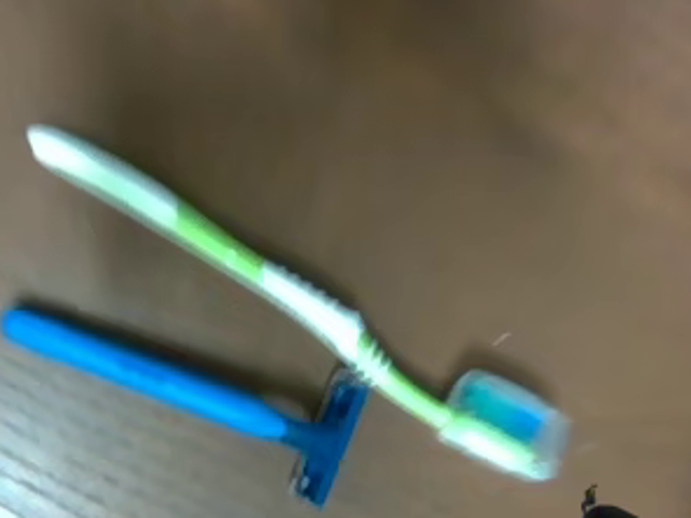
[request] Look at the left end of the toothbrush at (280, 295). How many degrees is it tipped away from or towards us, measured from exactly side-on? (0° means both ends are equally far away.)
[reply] towards us by 9°
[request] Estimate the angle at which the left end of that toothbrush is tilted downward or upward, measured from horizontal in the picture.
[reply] upward by 36°
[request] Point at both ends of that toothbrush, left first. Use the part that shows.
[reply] (34, 118) and (545, 487)
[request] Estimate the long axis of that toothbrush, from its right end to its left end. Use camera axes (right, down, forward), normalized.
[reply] x=-0.79, y=-0.59, z=-0.17
